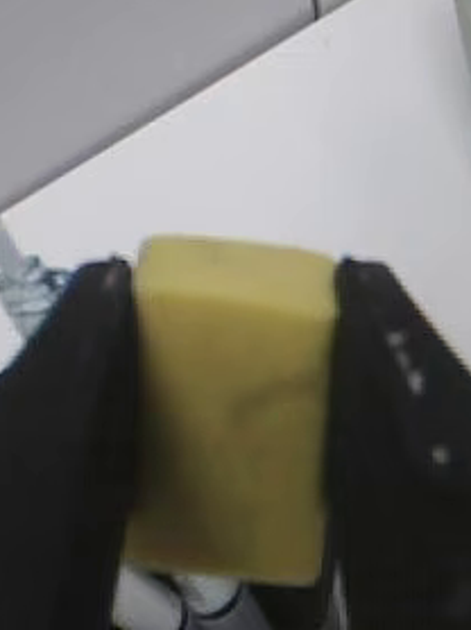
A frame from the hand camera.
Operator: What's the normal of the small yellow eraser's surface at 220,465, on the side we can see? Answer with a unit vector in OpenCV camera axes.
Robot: x=0.01, y=0.49, z=-0.87
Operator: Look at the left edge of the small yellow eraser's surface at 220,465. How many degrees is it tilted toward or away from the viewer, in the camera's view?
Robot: 0 degrees
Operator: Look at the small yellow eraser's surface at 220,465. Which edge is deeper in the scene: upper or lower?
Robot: lower
